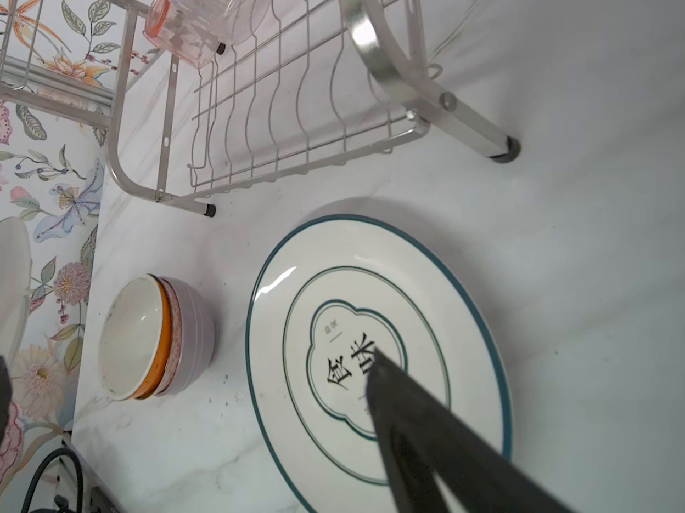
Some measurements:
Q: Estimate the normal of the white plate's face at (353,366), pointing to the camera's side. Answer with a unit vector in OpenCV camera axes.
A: (-0.59, -0.07, -0.81)
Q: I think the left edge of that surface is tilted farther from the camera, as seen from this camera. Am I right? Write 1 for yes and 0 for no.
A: 1
